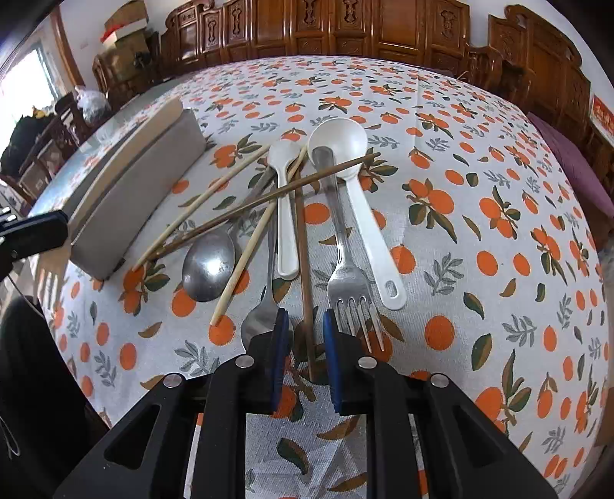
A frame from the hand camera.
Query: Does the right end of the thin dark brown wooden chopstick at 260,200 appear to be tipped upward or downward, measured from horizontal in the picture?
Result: up
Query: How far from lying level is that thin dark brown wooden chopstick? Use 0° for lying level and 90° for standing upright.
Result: 6 degrees
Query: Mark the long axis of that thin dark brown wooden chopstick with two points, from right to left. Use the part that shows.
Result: 380,153 and 148,260
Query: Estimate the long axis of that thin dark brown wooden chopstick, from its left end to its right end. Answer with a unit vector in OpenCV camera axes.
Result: (0.91, -0.40, 0.03)
